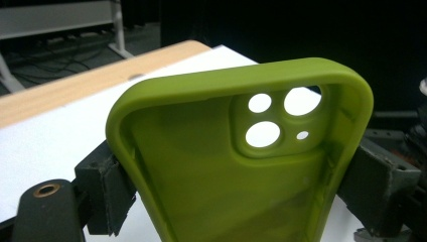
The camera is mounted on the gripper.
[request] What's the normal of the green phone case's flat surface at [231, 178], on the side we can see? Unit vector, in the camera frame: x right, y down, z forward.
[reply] (0.09, 0.48, -0.87)
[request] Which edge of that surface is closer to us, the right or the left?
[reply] the left edge
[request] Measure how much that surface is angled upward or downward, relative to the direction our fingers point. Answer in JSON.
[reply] {"direction": "down", "degrees": 11}
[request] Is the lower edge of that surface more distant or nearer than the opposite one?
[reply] more distant
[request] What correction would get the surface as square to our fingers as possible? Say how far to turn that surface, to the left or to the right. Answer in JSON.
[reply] {"turn": "left", "degrees": 5}
